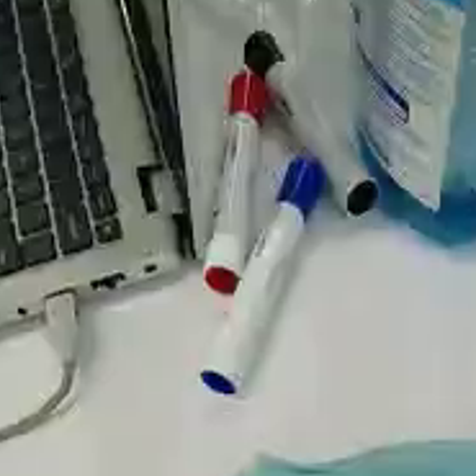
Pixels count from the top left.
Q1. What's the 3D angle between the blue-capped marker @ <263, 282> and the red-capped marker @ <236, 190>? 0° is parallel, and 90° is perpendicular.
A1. 16 degrees

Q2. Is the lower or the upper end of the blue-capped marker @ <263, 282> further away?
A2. Upper

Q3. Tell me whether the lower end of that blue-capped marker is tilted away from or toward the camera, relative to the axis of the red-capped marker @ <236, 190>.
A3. Away

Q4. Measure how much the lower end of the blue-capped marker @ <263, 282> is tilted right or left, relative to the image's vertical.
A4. Left by 23 degrees

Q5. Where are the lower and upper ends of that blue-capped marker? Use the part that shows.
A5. <217, 391> and <315, 158>

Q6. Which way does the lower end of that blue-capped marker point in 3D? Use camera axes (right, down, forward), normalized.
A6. x=-0.38, y=0.71, z=-0.60

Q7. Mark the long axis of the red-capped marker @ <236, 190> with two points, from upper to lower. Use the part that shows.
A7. <250, 70> and <223, 293>

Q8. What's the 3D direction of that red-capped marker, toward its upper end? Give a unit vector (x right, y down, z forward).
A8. x=0.12, y=-0.69, z=0.72

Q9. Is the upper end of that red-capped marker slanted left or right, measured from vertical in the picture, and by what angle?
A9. Right by 7 degrees

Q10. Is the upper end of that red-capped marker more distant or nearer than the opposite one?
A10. More distant

